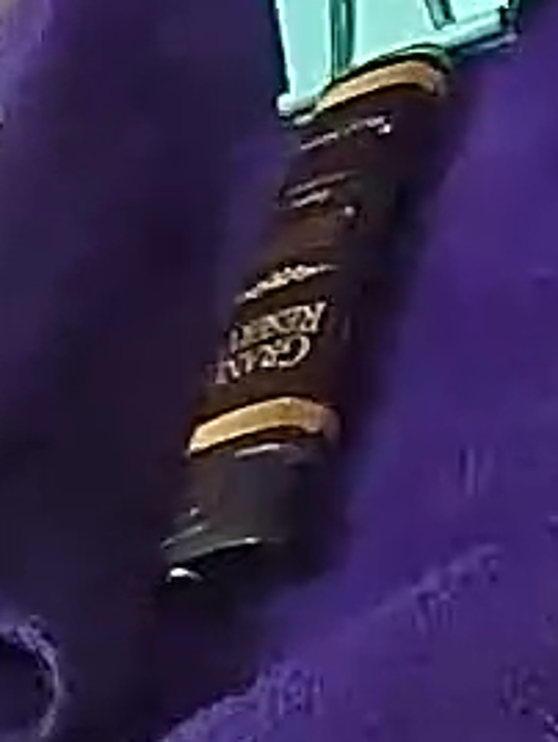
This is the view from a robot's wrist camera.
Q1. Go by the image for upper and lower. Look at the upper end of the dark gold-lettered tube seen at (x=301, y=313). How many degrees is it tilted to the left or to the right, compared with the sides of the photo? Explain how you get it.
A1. Ends: upper (x=404, y=42); lower (x=223, y=592)
Result: 18 degrees to the right.

